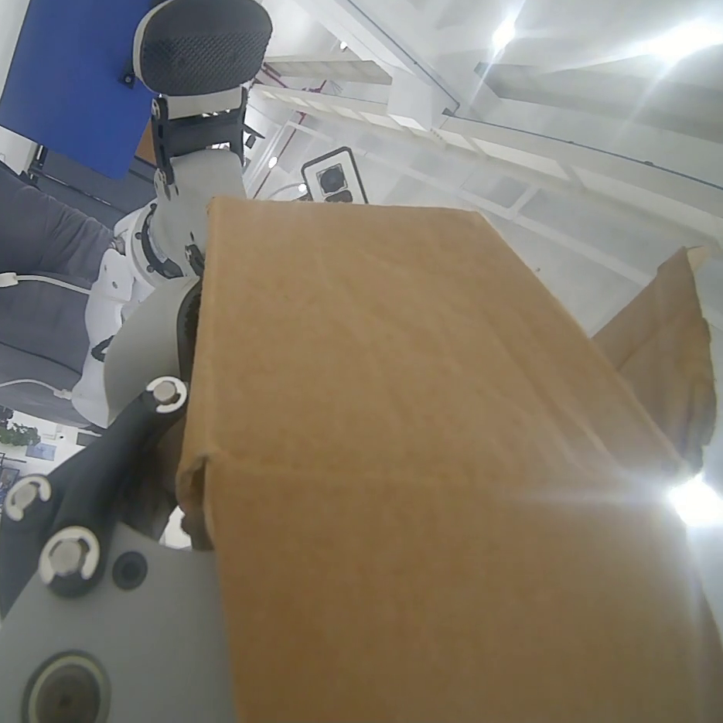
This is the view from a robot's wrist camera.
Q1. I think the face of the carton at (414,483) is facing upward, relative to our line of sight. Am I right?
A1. Yes.

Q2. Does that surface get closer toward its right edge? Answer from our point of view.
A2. No.

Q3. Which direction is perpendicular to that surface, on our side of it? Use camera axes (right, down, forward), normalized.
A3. (0.32, -0.54, -0.78)

